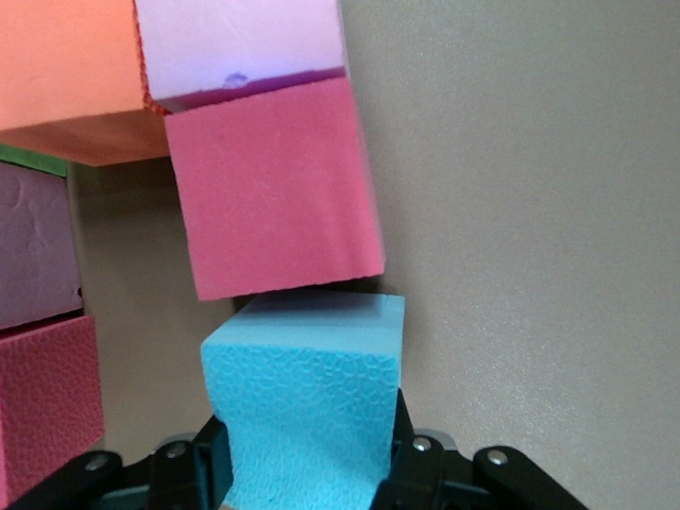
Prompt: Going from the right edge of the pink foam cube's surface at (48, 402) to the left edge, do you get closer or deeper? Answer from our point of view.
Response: Closer.

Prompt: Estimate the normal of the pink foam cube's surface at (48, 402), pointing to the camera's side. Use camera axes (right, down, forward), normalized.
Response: [1.00, -0.06, -0.01]

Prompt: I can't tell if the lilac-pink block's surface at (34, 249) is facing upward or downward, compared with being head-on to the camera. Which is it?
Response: Up.

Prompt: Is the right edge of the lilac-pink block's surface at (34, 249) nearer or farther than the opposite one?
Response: Farther.

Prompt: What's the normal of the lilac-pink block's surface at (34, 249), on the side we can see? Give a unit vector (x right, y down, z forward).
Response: [0.99, -0.13, -0.02]

